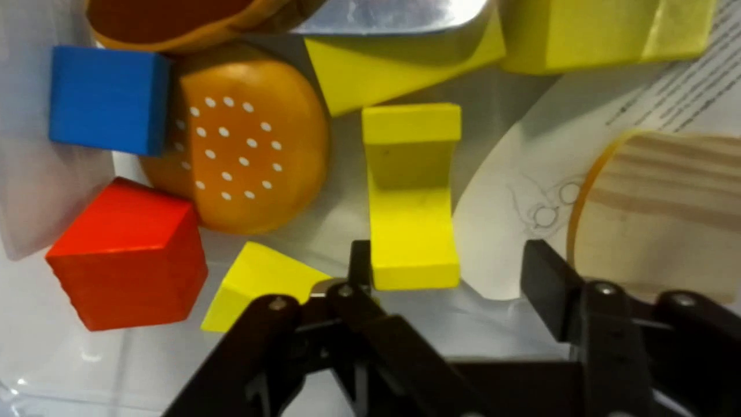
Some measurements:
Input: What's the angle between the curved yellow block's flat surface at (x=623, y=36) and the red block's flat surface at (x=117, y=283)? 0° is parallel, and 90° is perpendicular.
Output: 18°.
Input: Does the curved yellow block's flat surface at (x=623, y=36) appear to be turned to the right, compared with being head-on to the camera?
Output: Yes.
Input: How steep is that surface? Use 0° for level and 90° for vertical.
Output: 17°.
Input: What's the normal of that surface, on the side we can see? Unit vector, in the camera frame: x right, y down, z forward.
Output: x=0.15, y=0.33, z=-0.93
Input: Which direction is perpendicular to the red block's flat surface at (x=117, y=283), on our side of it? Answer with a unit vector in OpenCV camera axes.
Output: x=0.20, y=0.60, z=-0.78
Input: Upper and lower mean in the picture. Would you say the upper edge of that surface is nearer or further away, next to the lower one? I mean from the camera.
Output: Nearer.
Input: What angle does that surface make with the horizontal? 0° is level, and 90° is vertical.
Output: 24°.
